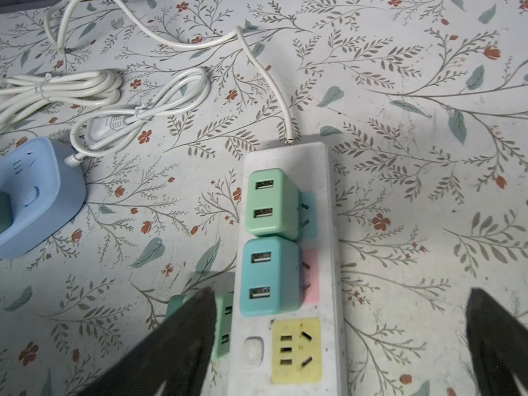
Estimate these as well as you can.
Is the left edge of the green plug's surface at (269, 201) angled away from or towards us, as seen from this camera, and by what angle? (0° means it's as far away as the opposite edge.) 22 deg away
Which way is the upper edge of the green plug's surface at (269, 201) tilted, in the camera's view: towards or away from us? away
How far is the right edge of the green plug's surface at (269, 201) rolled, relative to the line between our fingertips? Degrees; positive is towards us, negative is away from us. 8
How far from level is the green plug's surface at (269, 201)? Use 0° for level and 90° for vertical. 2 deg
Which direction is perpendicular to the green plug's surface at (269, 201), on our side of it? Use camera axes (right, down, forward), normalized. (-0.38, -0.28, -0.88)
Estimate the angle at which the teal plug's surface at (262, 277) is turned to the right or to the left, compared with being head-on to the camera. 23 deg left
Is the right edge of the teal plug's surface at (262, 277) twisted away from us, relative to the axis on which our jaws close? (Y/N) N
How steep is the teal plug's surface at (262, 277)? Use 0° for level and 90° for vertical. 1 deg
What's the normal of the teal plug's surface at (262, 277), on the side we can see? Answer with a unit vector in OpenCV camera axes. (-0.38, -0.26, -0.89)
